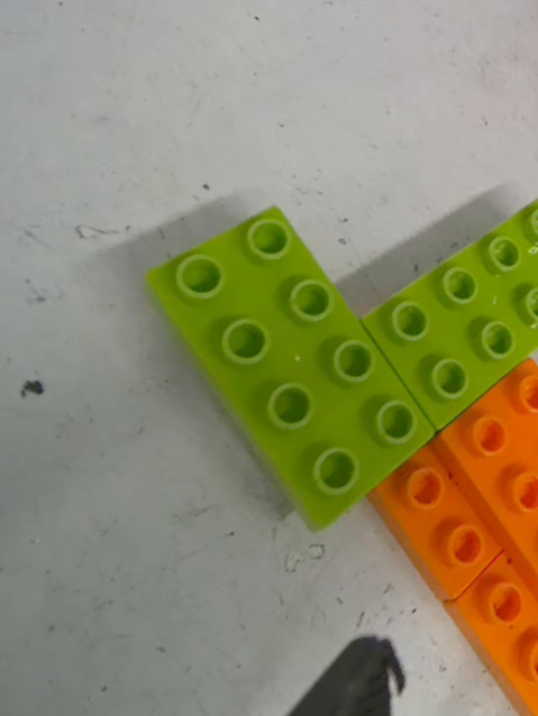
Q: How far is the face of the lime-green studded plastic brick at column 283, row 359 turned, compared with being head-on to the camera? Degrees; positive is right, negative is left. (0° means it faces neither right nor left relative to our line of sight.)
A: 9
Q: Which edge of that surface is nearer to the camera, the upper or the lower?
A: lower
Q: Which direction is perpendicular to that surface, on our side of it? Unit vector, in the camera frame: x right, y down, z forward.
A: (0.13, -0.22, -0.97)
